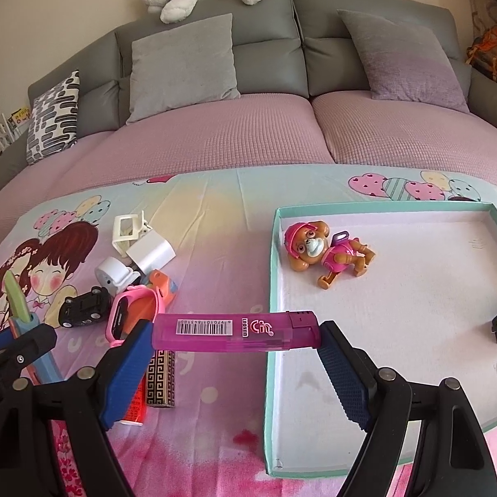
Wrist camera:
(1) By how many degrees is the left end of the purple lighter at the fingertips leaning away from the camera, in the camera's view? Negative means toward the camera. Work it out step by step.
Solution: Ends: left (x=152, y=333); right (x=319, y=328)
Axis, right to left (right, down, forward): x=-1.00, y=0.02, z=-0.09
Result: -2
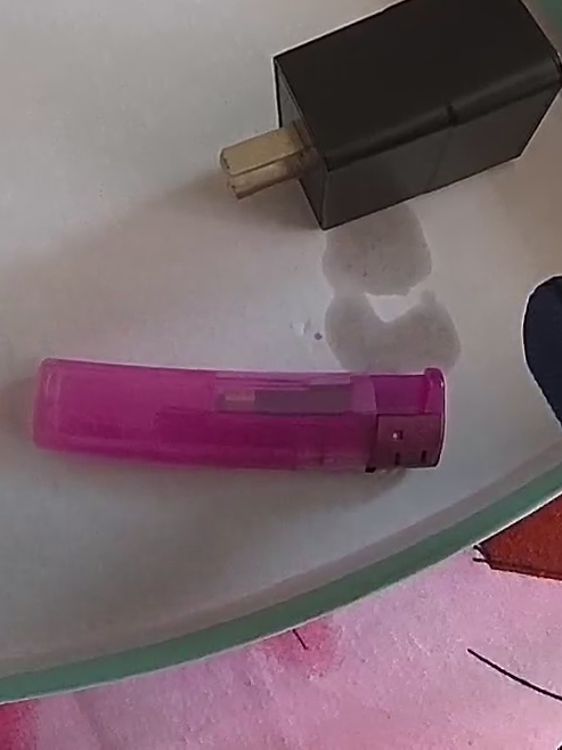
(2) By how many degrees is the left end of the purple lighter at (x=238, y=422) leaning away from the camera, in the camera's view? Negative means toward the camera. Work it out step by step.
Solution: Ends: left (x=32, y=399); right (x=446, y=425)
Axis, right to left (right, down, forward): x=-1.00, y=-0.05, z=0.04
Result: 6
